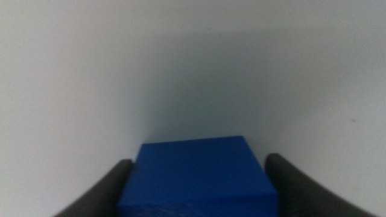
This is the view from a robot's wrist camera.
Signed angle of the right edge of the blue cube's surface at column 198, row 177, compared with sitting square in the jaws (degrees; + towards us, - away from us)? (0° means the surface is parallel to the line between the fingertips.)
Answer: -1
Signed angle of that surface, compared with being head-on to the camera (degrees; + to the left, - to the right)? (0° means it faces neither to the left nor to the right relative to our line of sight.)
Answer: 1
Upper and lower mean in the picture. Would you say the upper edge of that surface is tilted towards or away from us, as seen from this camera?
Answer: Away from us.
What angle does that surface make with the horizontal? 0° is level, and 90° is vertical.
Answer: 82 degrees.
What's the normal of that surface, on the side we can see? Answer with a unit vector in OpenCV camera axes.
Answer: [-0.02, -0.94, -0.33]
